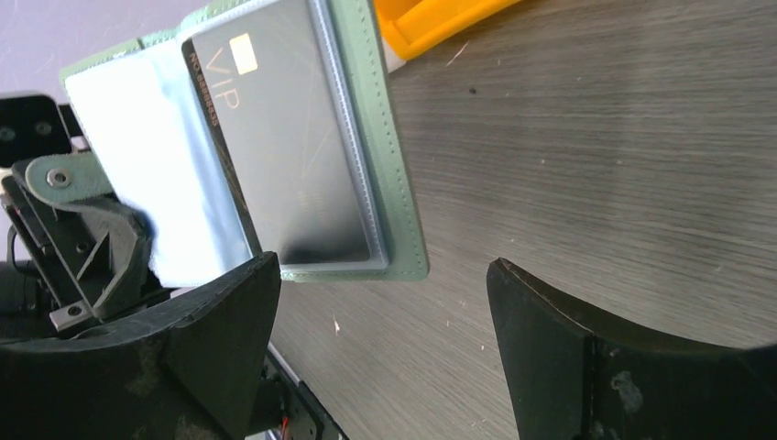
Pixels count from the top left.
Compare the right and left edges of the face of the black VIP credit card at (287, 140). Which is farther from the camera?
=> left
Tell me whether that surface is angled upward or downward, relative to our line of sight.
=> down
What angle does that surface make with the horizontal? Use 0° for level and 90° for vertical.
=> 32 degrees
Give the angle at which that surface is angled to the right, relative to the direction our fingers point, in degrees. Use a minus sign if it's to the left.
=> -28
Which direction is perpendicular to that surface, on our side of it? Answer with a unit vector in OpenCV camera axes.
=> [-0.42, 0.33, -0.85]
